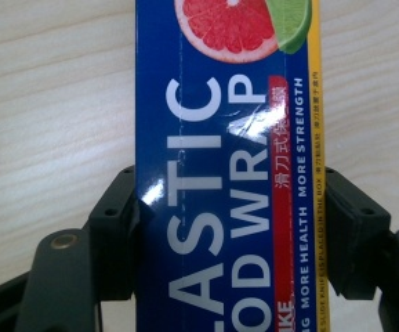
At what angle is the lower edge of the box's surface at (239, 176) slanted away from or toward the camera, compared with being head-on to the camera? toward by 3°
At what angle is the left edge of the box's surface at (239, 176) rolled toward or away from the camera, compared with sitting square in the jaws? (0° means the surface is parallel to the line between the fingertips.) toward by 2°
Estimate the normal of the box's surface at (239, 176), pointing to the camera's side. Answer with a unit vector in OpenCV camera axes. (0.04, -0.09, -1.00)
